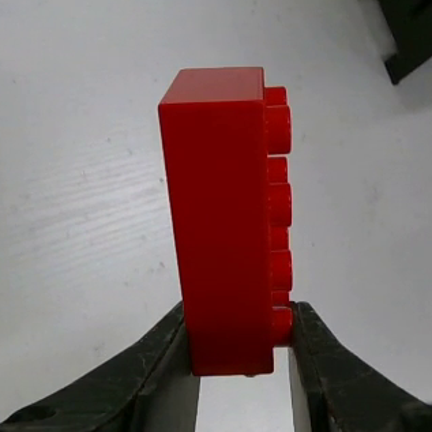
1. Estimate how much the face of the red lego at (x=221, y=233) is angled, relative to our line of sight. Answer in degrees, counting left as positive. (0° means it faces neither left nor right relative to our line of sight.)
4
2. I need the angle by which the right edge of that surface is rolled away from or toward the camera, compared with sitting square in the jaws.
0 degrees
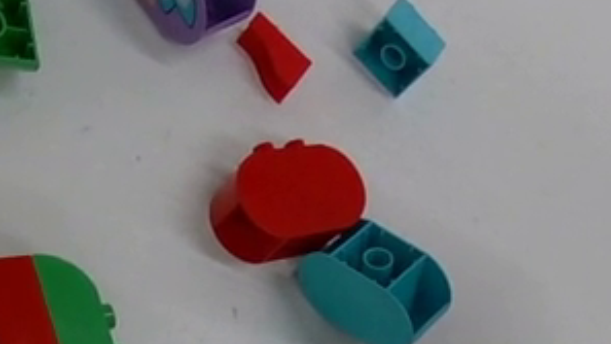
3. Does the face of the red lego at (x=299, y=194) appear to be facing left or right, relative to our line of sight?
right
